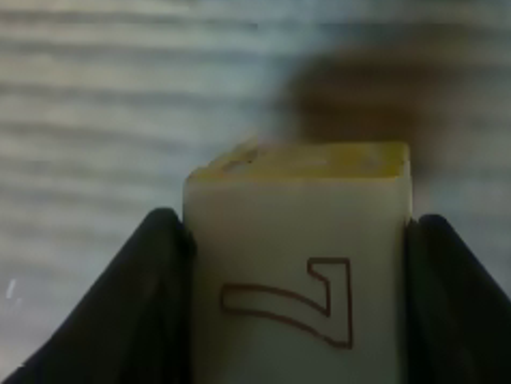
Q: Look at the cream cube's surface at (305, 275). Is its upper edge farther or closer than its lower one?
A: Closer
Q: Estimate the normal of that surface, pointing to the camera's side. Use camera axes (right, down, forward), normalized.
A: x=-0.18, y=0.16, z=-0.97
